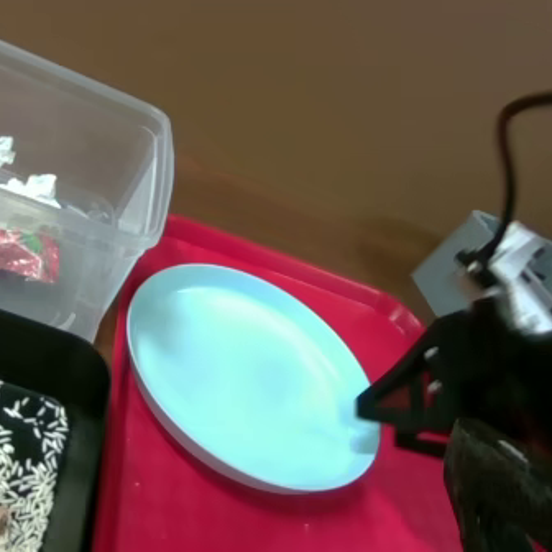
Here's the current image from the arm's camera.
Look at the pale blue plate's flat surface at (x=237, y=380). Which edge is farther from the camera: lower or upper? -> upper
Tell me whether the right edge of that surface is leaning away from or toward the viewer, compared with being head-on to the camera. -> away
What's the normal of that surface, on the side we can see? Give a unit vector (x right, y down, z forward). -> x=0.48, y=-0.73, z=-0.49
